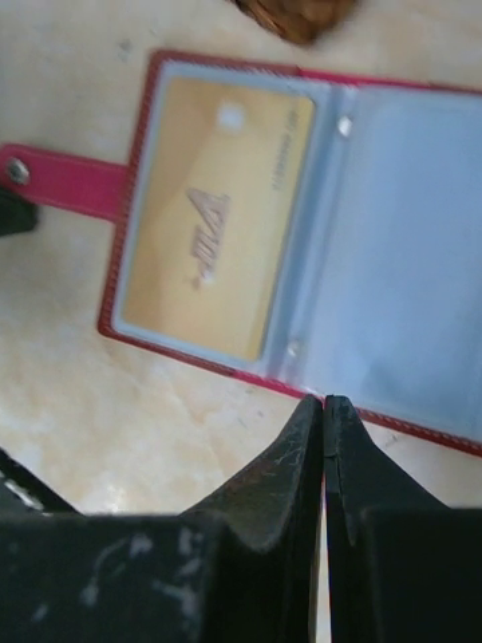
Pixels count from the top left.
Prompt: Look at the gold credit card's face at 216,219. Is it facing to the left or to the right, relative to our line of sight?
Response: Left.

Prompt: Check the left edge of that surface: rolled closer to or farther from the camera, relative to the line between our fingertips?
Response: Farther.

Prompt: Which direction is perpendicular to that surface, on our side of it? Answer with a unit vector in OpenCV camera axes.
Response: x=-0.46, y=0.01, z=-0.89

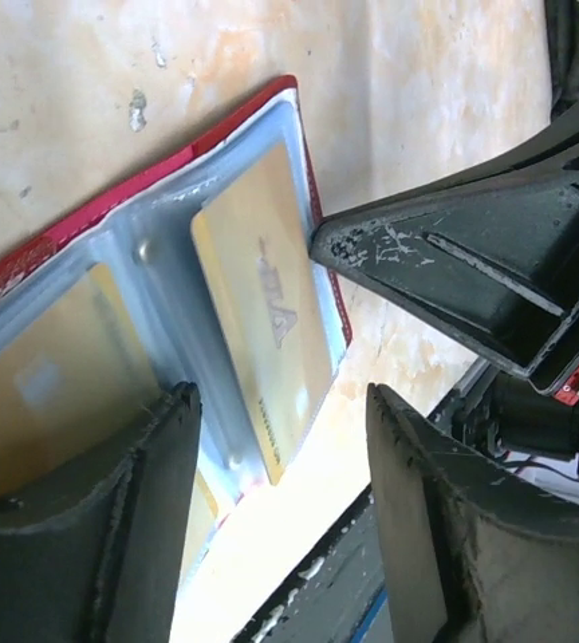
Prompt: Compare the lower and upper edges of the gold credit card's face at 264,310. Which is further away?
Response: Lower.

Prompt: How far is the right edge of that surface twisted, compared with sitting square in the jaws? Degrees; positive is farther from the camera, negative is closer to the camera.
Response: 61

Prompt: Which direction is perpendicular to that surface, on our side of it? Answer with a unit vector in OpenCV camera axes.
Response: x=0.88, y=0.10, z=-0.46

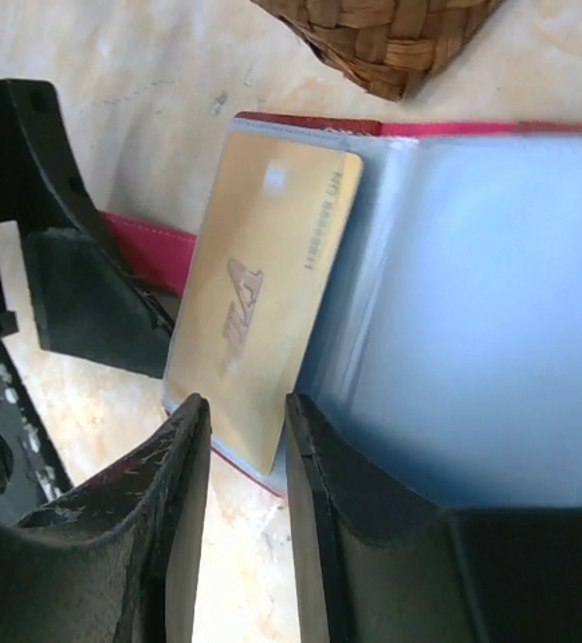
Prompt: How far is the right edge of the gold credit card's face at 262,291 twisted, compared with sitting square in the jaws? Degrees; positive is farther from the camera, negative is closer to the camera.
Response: -46

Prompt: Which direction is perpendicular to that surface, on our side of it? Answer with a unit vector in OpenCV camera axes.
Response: x=-0.68, y=-0.02, z=-0.73

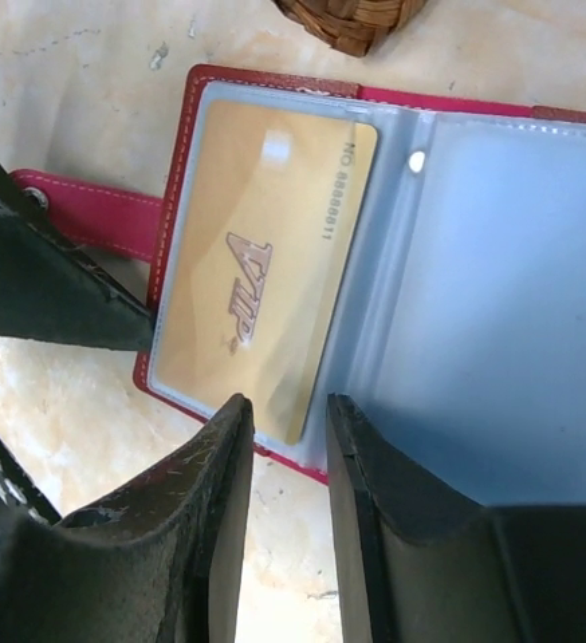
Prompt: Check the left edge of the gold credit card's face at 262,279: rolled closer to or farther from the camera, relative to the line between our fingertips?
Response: Farther.

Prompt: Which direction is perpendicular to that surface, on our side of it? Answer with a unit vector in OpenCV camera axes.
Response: x=-0.53, y=0.05, z=-0.85

